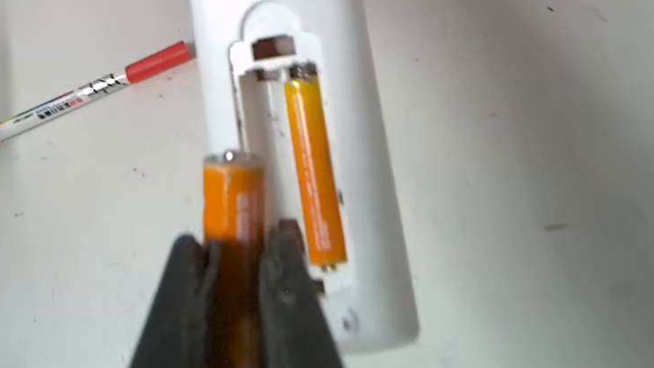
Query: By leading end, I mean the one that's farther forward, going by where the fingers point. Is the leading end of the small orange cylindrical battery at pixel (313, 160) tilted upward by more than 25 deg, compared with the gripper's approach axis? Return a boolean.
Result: true
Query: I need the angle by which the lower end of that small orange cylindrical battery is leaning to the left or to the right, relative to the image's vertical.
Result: 9 deg right
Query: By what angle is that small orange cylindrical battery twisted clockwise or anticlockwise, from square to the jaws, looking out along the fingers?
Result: 11 deg anticlockwise
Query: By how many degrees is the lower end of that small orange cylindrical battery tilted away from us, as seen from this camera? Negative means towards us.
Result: 8
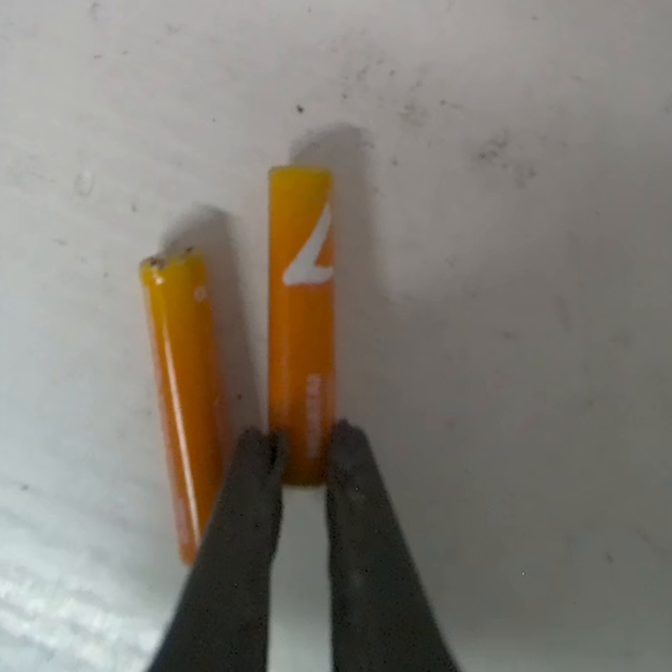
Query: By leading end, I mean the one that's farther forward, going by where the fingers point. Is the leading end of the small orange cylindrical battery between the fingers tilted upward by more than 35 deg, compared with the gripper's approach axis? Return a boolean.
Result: true
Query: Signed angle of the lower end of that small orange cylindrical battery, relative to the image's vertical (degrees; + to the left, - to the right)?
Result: 0
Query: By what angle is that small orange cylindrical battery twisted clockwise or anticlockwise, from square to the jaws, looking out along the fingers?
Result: 0 deg
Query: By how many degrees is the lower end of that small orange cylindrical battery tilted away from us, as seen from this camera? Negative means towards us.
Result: 15
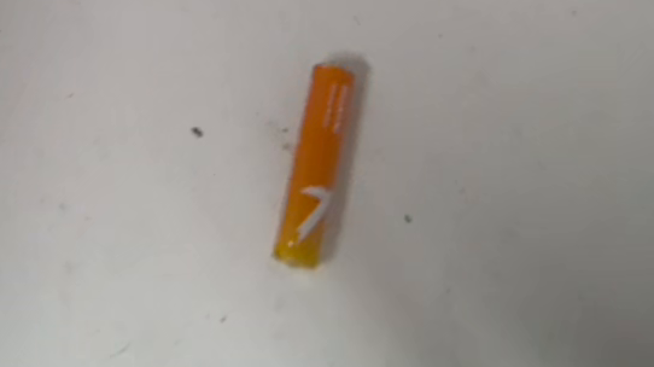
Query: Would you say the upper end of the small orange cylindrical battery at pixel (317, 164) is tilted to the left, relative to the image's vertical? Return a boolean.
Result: false
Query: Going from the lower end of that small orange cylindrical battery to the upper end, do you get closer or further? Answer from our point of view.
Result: further
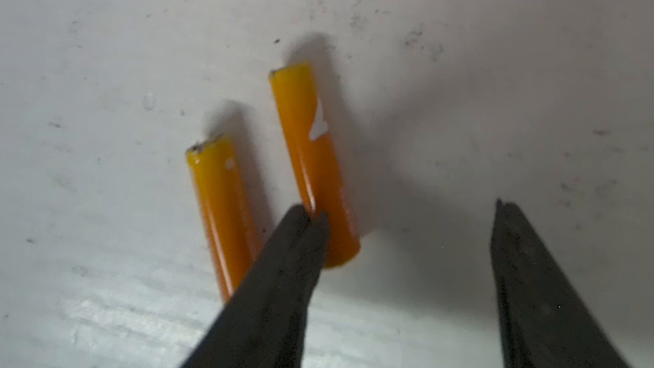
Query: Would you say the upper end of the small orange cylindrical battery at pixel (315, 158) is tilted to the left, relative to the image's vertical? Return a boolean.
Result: true
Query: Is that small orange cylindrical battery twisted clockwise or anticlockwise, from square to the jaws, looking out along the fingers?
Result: anticlockwise
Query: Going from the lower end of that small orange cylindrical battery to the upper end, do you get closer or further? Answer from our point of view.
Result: closer
